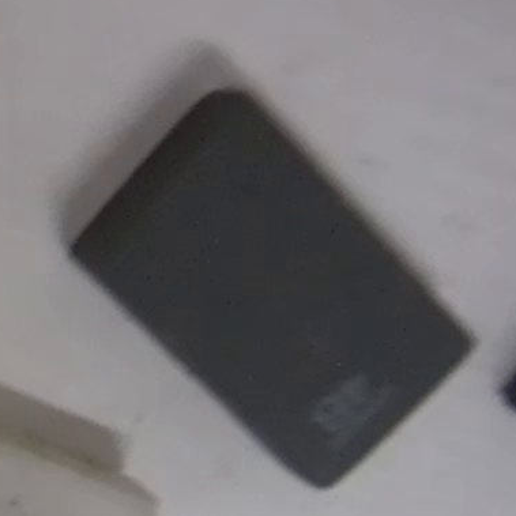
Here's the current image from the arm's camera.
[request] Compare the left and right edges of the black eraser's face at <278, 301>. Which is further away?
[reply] The right edge.
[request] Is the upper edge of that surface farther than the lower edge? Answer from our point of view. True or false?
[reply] False.
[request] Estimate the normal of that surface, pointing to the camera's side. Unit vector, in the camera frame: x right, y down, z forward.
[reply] (0.51, 0.19, -0.84)
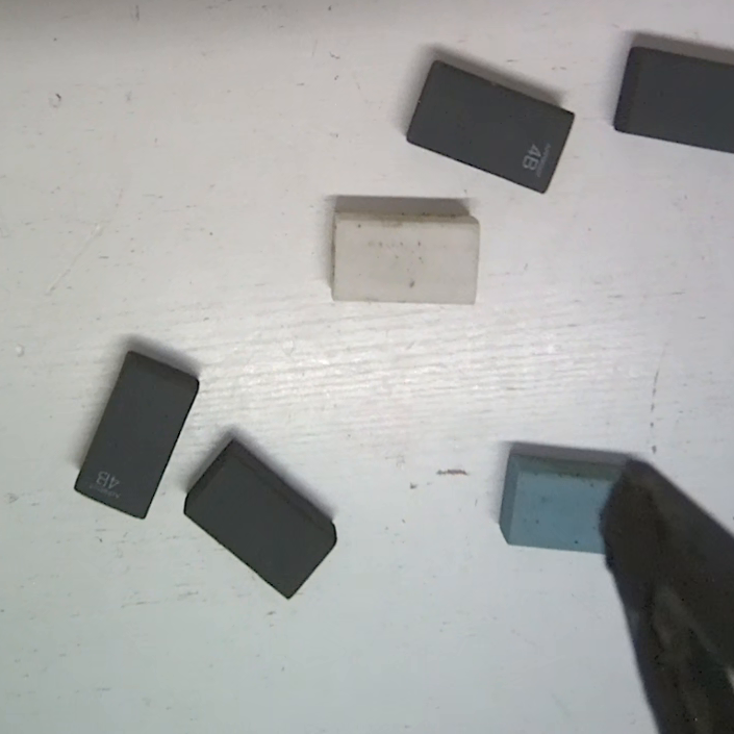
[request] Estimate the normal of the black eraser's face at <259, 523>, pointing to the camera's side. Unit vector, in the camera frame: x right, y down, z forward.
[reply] (0.16, 0.39, -0.91)
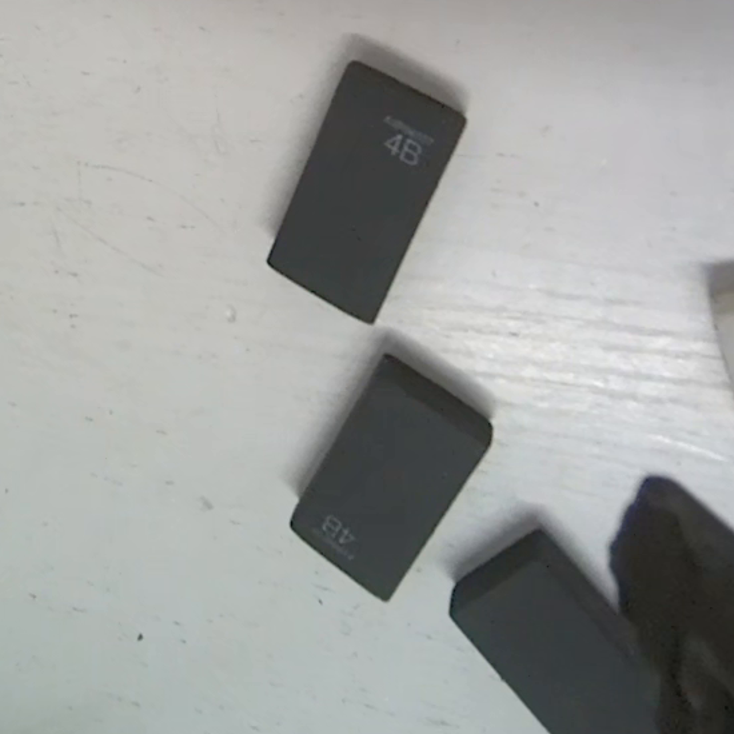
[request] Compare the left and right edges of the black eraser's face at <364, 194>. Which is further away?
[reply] The left edge.
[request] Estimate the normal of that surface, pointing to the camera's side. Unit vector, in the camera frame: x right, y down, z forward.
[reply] (-0.24, 0.45, -0.86)
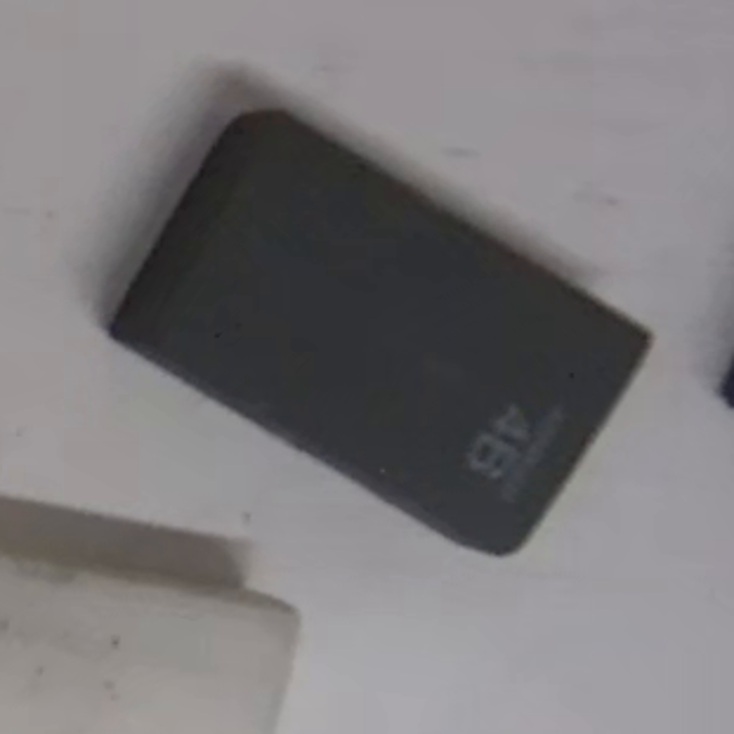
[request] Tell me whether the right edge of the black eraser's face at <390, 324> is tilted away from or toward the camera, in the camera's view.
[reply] Away from the camera.
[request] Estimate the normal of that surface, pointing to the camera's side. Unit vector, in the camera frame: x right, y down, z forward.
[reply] (0.53, 0.11, -0.84)
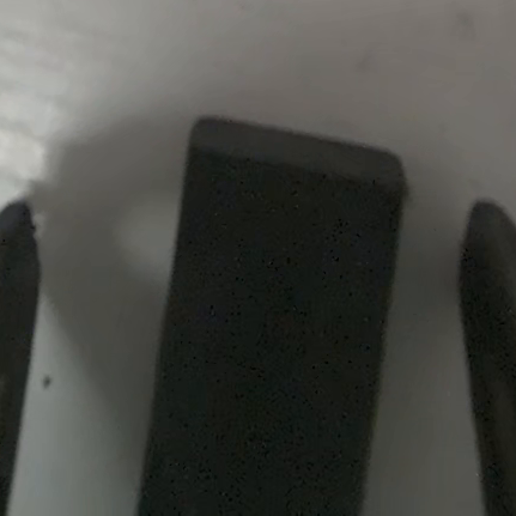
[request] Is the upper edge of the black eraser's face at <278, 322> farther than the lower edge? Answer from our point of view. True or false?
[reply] False.
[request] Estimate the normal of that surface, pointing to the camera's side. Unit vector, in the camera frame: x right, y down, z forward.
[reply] (-0.04, 0.44, -0.89)
